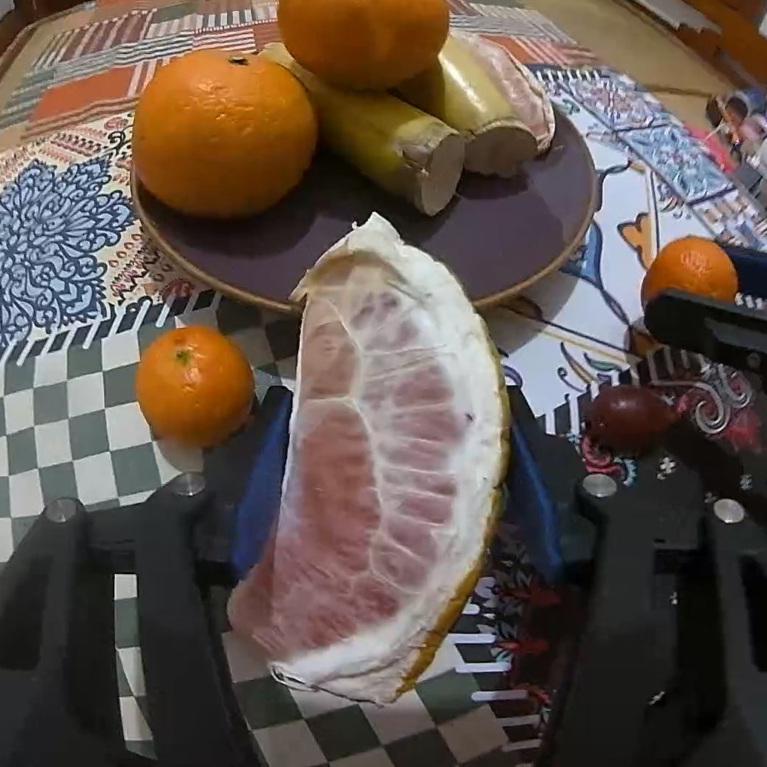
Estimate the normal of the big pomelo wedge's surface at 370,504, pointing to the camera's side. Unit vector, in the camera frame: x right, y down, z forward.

(-0.35, -0.22, -0.91)

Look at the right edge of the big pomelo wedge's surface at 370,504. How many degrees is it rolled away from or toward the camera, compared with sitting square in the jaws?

Toward the camera by 20°

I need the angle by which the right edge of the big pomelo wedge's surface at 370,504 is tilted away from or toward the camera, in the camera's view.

Toward the camera by 22°

